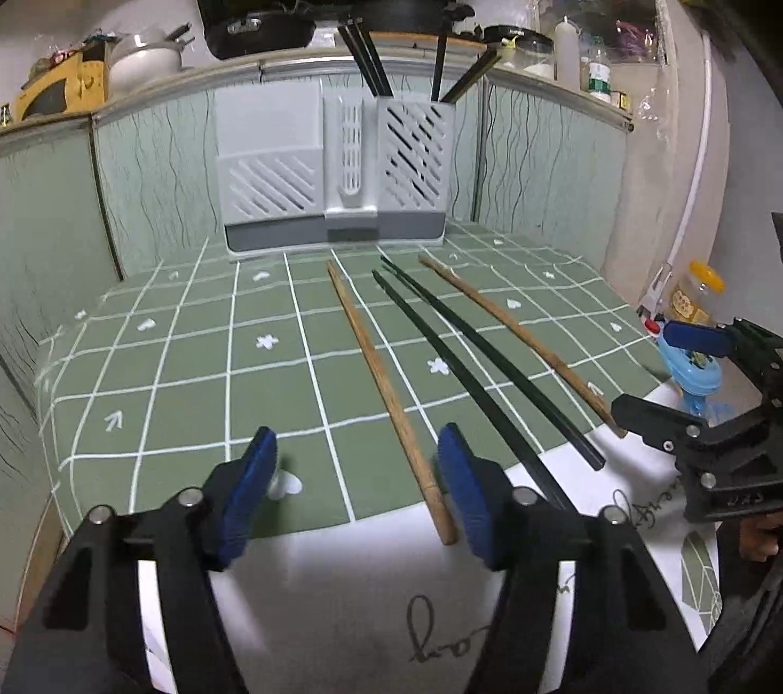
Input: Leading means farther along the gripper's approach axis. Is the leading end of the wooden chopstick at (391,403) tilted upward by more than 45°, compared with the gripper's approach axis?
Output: No.
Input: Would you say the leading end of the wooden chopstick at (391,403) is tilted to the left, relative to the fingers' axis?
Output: Yes.
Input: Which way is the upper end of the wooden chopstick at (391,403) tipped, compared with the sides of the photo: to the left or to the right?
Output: Left.
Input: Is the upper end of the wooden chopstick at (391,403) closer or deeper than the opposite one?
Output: Deeper.
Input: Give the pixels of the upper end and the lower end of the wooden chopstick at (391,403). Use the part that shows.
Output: (328,262) and (453,543)
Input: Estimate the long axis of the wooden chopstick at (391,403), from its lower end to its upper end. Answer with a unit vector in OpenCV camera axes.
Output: (-0.33, -0.62, 0.71)
